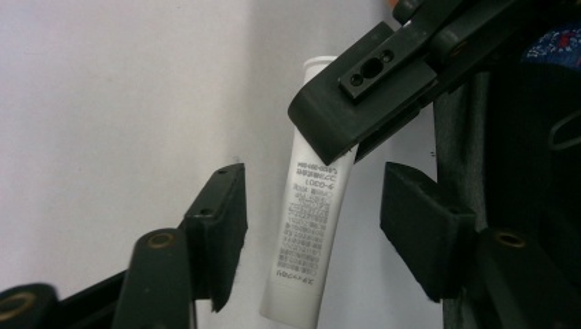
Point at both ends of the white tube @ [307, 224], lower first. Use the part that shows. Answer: [287, 324] and [325, 133]
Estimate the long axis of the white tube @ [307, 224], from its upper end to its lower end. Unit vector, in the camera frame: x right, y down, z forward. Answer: (-0.19, 0.98, -0.02)
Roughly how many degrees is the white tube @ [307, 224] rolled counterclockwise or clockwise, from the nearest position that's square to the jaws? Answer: Clockwise by 12 deg.
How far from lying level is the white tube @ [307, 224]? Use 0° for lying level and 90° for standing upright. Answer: 11 deg.
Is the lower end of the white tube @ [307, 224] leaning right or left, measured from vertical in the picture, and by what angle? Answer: Left by 11 deg.
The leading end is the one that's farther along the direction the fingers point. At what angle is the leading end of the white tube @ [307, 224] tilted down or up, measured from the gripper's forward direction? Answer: Up by 71 deg.
